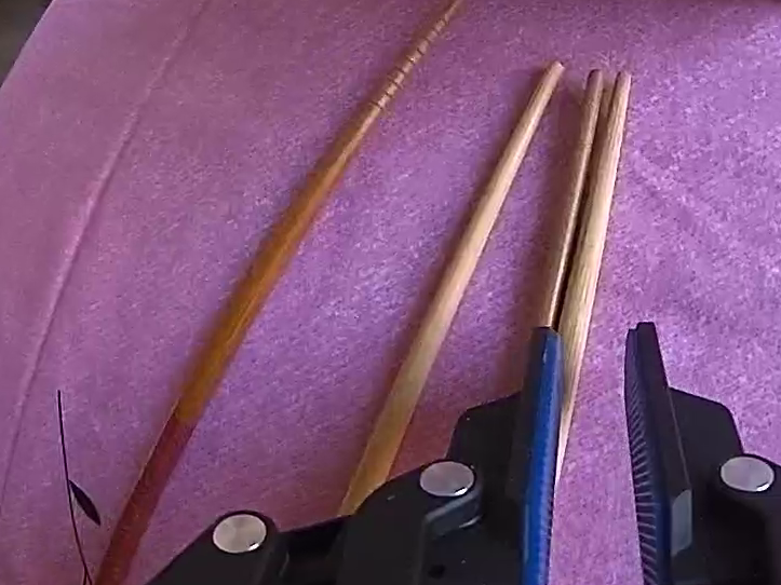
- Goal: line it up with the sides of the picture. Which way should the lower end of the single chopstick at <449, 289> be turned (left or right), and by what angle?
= turn it 24 degrees right
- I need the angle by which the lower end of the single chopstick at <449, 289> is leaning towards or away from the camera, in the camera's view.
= 6 degrees towards
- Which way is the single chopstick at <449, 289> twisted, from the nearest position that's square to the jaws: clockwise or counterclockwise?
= clockwise
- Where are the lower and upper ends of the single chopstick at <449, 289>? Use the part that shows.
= <352, 519> and <555, 61>
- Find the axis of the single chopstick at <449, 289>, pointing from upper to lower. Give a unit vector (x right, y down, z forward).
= (-0.42, 0.91, -0.05)
